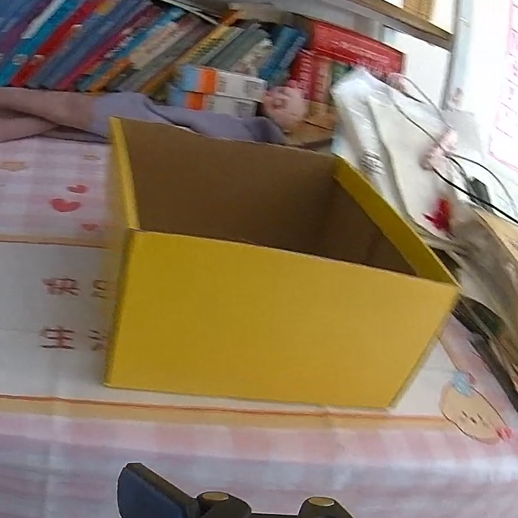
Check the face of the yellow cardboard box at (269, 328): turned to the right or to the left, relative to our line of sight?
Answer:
Right.
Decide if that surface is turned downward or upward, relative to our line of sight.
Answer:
Down.
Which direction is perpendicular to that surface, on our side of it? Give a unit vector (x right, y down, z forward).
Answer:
[0.24, 0.55, -0.80]
